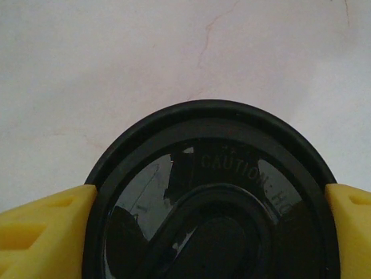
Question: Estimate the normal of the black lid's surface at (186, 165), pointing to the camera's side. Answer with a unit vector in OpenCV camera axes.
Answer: x=-0.08, y=-0.14, z=-0.99

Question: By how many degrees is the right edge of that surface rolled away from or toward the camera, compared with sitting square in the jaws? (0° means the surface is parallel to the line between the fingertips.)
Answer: 0°

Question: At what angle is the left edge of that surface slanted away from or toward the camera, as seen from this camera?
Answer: 4° away

